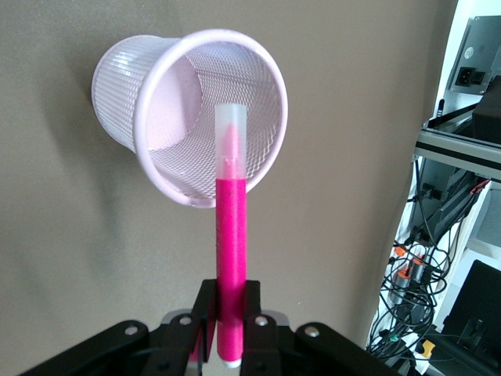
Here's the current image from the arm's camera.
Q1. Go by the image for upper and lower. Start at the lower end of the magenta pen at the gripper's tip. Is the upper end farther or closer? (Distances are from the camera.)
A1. closer

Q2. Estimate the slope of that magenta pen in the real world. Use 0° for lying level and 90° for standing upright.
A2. 17°

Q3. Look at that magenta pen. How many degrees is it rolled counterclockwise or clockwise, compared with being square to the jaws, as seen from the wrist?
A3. clockwise by 1°

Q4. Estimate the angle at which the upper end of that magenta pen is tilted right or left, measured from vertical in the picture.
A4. 0°

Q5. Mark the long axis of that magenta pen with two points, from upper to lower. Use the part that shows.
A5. (230, 103) and (231, 367)

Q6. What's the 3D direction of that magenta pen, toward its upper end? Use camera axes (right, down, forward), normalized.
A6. [0.00, -1.00, -0.09]

